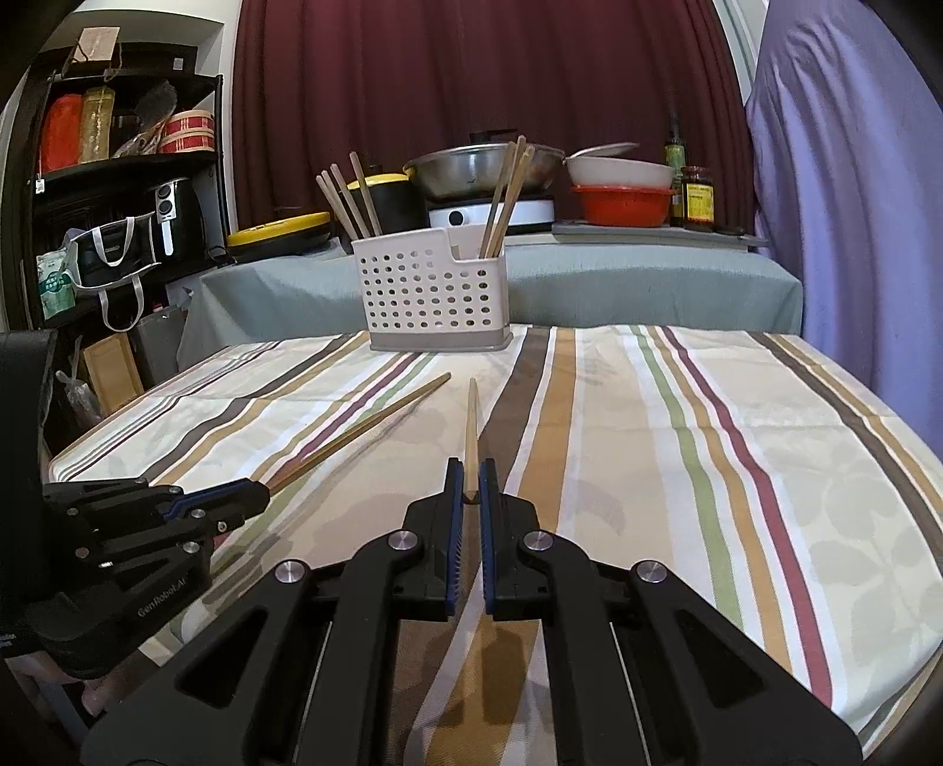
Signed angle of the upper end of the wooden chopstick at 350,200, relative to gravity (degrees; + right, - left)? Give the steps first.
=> Ends: upper 332,163; lower 367,237
Axis, lower to upper (right, down, forward): [-0.31, -0.69, -0.65]
Up: [-0.10, -0.90, -0.42]
Result: -18
